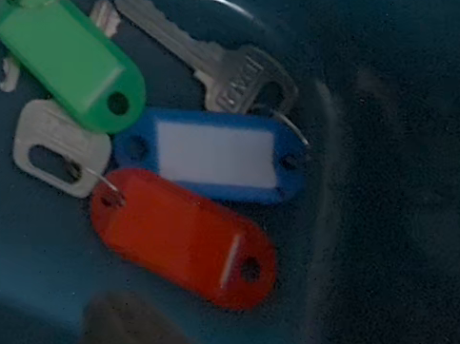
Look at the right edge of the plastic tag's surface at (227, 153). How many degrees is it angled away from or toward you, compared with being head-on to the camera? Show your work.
Normal (right, down, forward): x=0.44, y=-0.03, z=-0.90
Result: 26° away
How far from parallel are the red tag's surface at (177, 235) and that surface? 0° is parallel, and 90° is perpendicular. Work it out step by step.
Normal (right, down, forward): x=0.40, y=0.05, z=-0.91
Other normal: x=0.44, y=-0.03, z=-0.90
Result: 5°
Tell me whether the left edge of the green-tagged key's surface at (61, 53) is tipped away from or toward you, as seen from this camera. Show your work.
Normal (right, down, forward): x=0.43, y=0.03, z=-0.90
Result: toward
